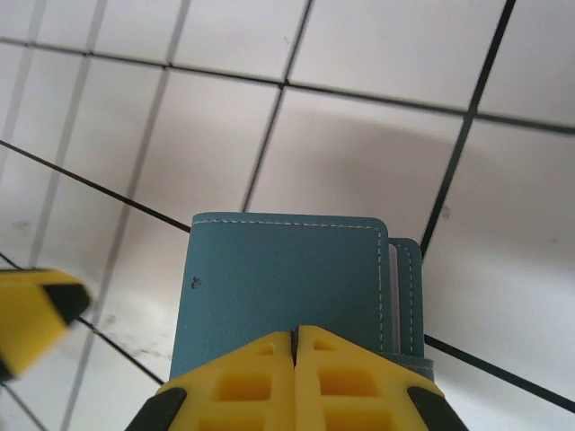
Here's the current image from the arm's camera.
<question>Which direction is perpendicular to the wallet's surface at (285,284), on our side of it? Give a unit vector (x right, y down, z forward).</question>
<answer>(-0.09, -0.30, -0.95)</answer>
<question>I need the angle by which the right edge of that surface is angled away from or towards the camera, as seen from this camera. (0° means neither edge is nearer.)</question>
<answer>Towards by 6°</answer>
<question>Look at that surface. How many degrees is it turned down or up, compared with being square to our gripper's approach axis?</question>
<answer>Up by 44°</answer>
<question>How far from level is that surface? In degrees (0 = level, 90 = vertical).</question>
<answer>25°</answer>
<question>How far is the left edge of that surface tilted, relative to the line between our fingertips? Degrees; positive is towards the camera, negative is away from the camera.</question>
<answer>-4</answer>
